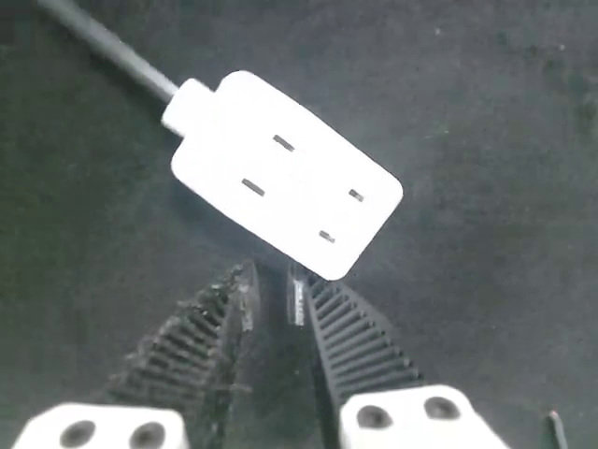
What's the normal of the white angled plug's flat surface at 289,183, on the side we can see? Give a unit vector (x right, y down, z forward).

x=0.13, y=0.19, z=-0.97

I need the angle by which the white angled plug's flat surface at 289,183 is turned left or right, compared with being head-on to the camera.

Right by 6°

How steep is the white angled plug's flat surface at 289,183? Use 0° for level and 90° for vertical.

6°

